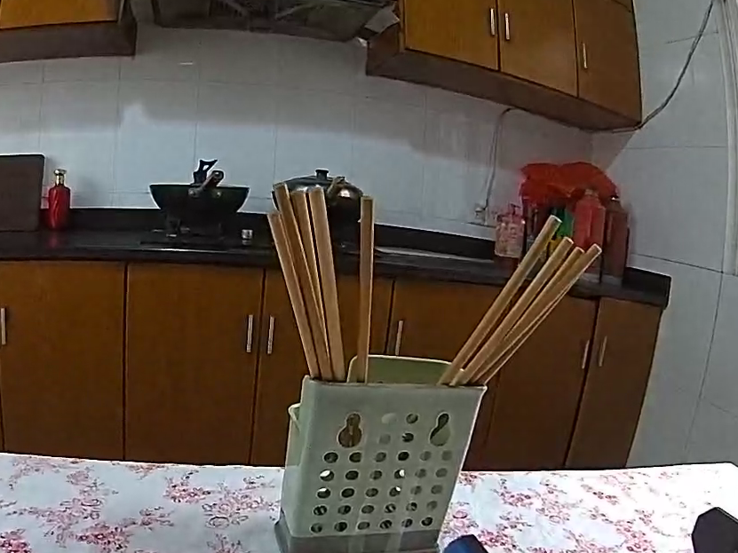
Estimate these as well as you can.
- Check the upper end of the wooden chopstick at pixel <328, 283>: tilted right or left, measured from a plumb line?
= Left
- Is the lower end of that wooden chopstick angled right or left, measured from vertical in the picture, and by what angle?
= 7° right
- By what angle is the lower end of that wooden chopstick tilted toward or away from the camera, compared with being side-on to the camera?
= 32° away from the camera
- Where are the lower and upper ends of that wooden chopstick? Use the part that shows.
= <339, 381> and <314, 186>
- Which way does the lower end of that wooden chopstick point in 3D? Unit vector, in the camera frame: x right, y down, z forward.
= x=0.06, y=0.86, z=0.50
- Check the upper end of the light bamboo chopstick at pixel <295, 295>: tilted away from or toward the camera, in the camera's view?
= Toward the camera
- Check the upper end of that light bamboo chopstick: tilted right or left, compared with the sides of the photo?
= Left
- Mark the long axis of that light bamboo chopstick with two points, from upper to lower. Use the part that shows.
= <273, 211> and <315, 378>
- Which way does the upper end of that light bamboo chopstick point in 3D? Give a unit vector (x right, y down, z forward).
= x=-0.14, y=-0.87, z=-0.47
